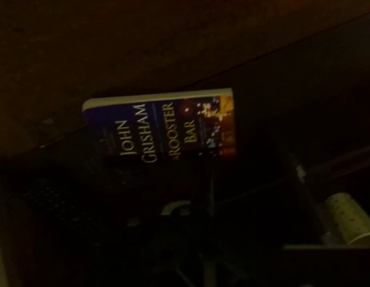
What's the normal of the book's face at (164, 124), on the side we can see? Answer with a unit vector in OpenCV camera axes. [0.00, 0.52, -0.86]
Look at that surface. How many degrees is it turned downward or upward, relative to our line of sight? 28° down
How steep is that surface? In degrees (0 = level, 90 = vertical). 1°
